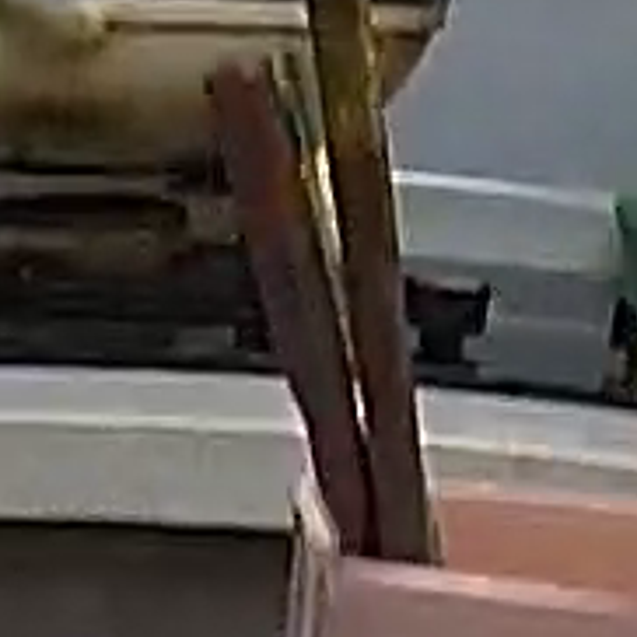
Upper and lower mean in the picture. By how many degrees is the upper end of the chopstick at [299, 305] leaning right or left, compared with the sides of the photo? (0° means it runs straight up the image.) 15° left
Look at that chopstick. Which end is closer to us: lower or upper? Upper
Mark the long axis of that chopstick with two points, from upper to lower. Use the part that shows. [234, 62] and [362, 552]
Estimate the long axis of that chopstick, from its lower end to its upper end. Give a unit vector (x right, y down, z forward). (-0.22, -0.91, -0.36)
